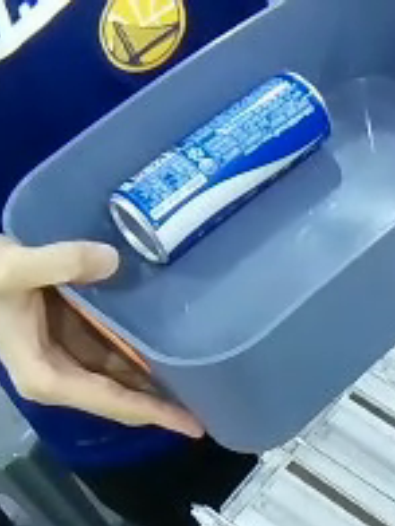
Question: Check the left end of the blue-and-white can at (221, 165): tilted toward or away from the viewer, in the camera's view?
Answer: toward

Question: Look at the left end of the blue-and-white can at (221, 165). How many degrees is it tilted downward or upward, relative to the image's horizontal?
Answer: 39 degrees down

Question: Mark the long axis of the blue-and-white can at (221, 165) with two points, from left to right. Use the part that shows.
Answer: (128, 243) and (316, 90)

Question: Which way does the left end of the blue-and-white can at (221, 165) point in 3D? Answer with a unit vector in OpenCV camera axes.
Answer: (-0.72, 0.65, -0.24)

